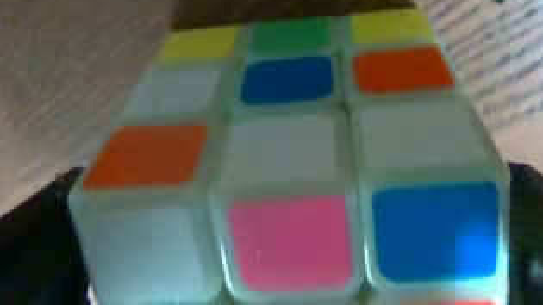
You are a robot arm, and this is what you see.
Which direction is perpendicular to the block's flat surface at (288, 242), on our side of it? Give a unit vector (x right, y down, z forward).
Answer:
x=-0.05, y=0.52, z=-0.85
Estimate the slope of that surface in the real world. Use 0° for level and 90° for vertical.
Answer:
4 degrees
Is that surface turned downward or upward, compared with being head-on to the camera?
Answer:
down
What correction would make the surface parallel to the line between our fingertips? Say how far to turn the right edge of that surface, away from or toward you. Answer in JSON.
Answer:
{"turn": "away", "degrees": 1}
